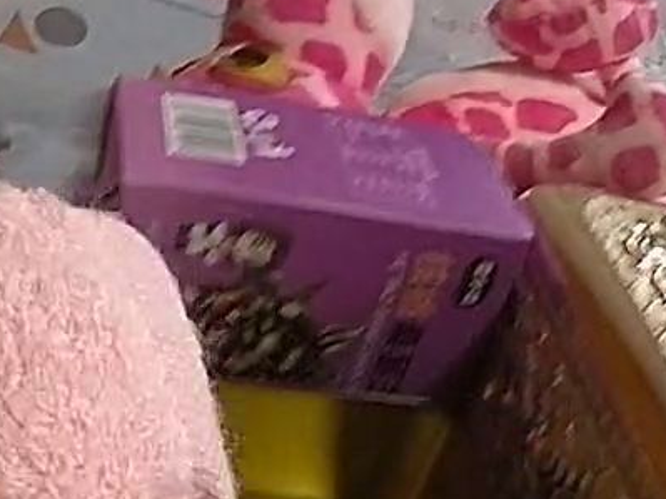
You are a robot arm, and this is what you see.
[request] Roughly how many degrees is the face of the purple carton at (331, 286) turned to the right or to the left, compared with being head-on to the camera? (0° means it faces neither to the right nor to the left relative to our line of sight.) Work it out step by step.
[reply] Normal (right, down, forward): x=0.19, y=0.56, z=-0.80
Result: right by 14 deg
